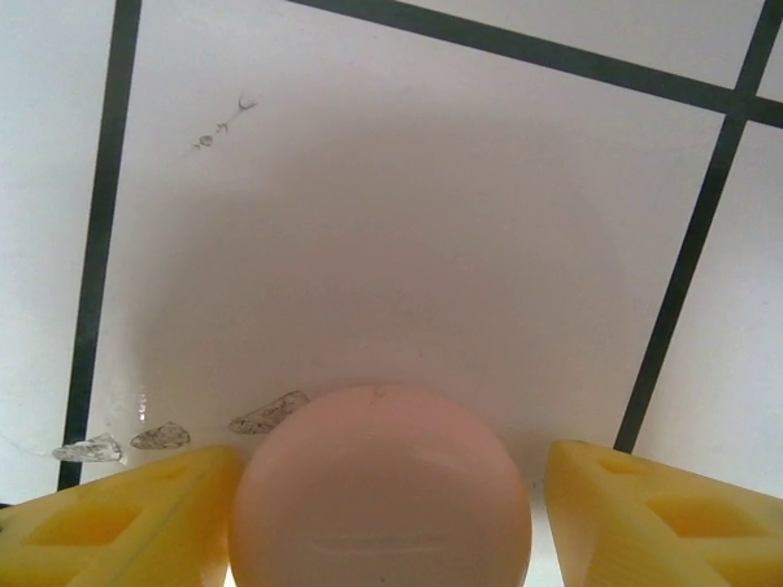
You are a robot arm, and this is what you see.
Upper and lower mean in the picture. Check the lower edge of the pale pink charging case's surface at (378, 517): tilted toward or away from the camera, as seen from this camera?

away

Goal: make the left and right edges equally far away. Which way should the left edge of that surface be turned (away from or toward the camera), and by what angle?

turn it away from the camera by 1°

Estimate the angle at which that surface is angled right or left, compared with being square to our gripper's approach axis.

right by 2°

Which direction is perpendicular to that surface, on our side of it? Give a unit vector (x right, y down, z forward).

x=0.04, y=0.21, z=-0.98

